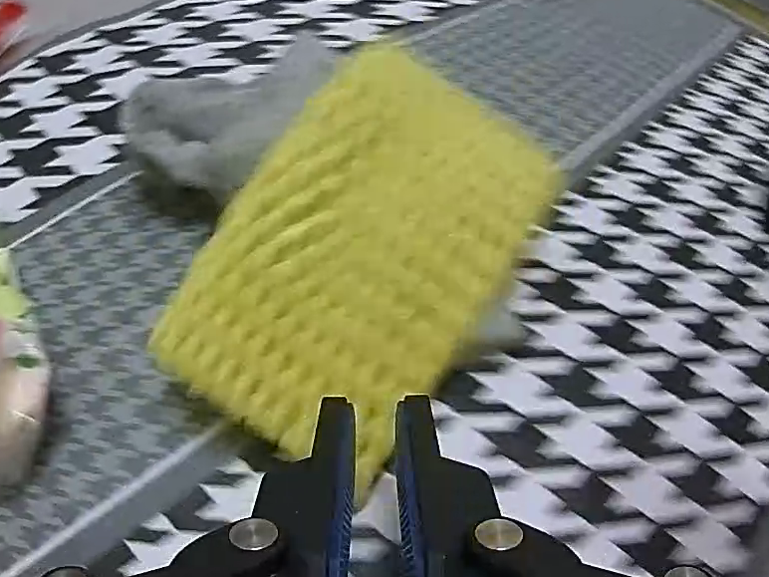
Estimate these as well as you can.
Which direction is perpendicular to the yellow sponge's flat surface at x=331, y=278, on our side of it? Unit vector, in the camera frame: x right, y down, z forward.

x=0.22, y=-0.15, z=-0.96

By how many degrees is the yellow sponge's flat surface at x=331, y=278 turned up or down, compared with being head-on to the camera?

10° up

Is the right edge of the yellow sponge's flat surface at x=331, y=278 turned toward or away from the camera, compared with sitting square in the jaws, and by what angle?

11° away

